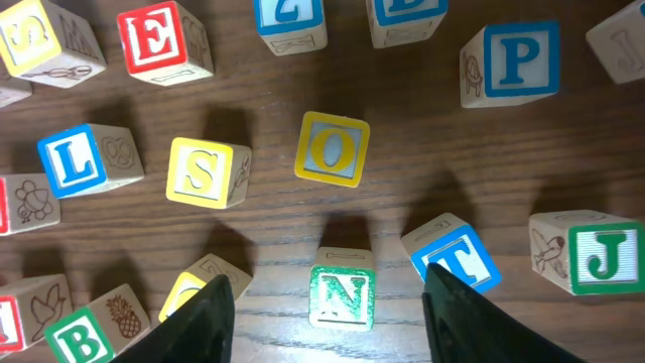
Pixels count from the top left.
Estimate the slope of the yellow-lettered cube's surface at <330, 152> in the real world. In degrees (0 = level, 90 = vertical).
0 deg
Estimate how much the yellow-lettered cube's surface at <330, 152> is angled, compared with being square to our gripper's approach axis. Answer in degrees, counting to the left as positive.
5
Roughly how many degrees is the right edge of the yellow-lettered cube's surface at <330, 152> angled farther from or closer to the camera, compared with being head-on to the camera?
3 deg closer to the camera
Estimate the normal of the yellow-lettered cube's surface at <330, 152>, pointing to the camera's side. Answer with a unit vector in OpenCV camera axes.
[-0.08, 0.08, -0.99]
